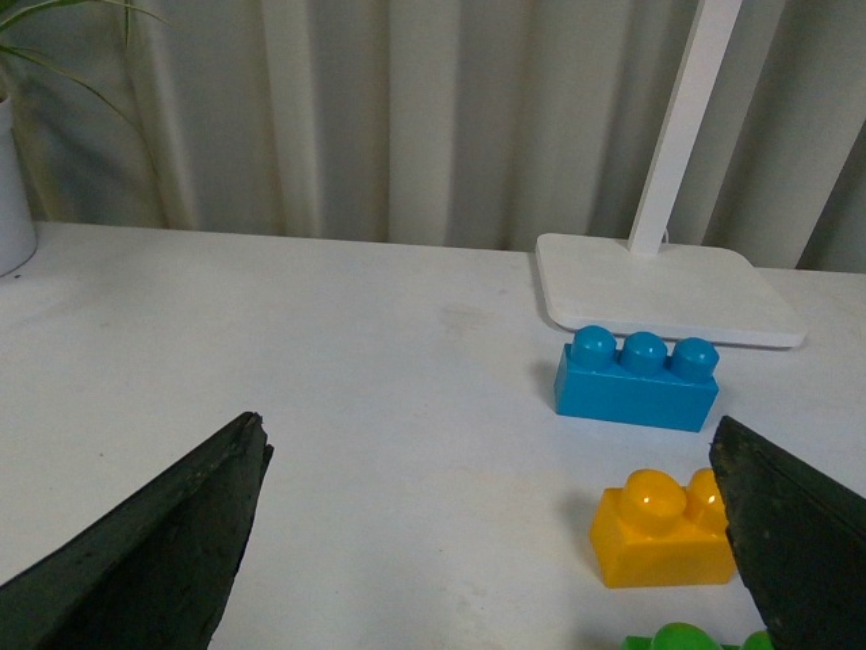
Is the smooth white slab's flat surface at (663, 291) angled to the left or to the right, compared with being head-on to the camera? To the right.
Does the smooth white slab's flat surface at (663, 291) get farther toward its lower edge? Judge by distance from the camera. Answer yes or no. No.
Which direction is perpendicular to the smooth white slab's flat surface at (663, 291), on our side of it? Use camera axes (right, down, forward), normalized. x=0.07, y=-0.83, z=-0.55
